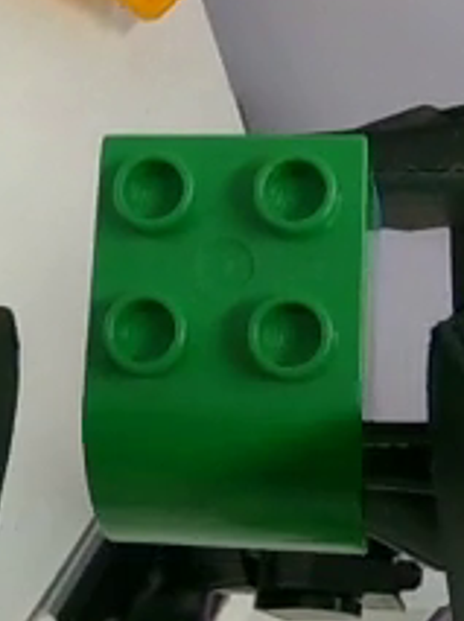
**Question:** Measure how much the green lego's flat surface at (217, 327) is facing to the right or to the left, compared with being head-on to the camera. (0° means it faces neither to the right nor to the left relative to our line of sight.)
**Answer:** left by 8°

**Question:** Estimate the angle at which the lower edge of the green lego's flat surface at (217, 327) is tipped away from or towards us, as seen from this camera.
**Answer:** towards by 8°

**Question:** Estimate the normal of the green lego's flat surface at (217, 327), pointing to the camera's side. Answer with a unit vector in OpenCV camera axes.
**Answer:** [-0.12, -0.15, -0.98]

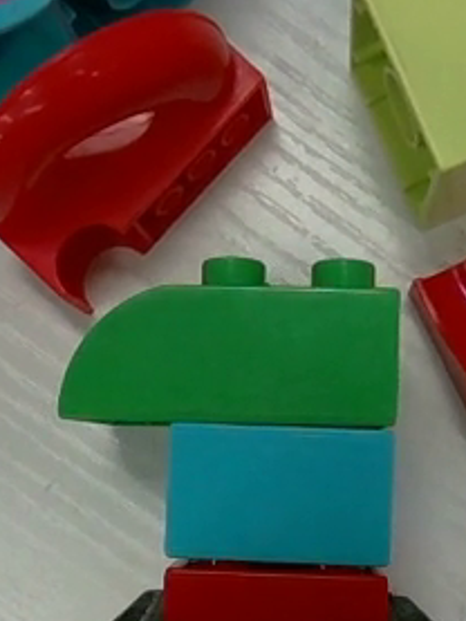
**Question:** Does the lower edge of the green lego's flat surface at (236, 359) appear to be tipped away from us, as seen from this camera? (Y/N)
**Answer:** N

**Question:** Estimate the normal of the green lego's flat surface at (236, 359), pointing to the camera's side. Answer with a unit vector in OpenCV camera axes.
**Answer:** [-0.10, -0.20, -0.98]

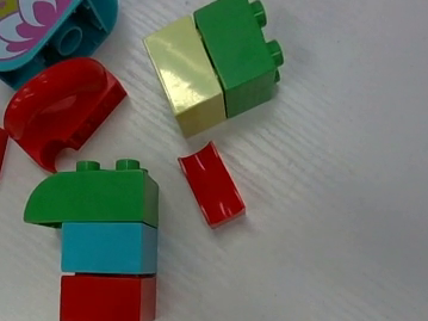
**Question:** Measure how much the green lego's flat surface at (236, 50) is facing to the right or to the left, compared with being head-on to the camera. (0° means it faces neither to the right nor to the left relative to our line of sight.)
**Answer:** left by 2°

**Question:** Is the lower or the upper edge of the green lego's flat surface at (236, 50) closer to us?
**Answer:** lower

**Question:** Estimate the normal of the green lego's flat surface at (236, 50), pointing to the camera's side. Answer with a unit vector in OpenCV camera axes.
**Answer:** [-0.06, -0.22, -0.97]

